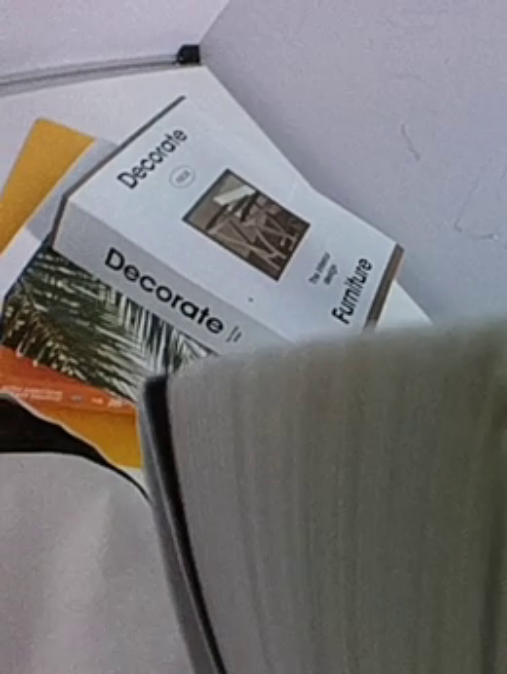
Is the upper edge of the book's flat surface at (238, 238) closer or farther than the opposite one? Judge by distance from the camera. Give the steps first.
Normal (right, down, forward): (0.40, -0.59, -0.70)
Result: Farther

